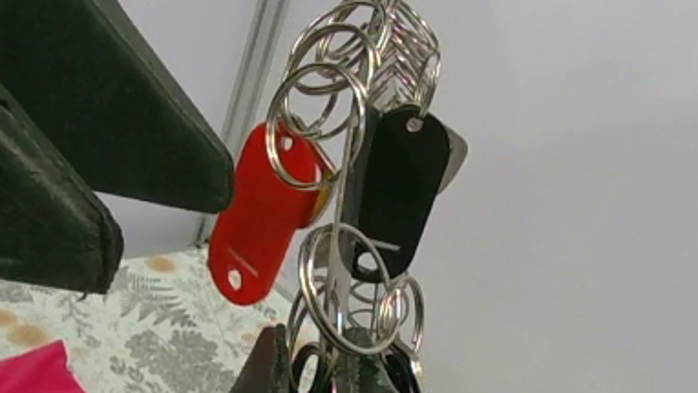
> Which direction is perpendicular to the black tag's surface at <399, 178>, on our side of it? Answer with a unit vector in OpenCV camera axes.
[0.51, -0.07, -0.85]
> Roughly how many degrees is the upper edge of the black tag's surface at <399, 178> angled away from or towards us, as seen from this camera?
6° away
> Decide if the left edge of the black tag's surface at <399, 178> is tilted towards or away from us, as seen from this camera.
towards
